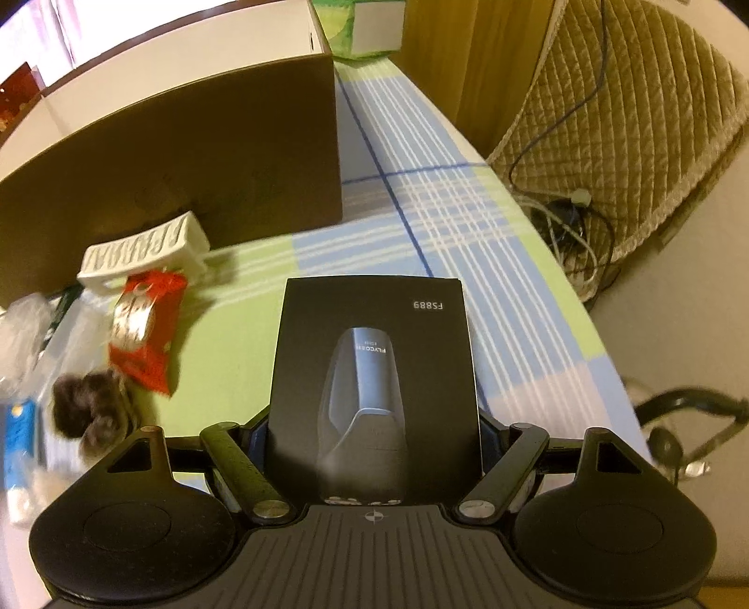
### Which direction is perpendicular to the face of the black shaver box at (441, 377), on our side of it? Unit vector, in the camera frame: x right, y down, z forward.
[-0.02, -0.48, -0.87]

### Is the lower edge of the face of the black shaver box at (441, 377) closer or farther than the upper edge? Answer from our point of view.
closer

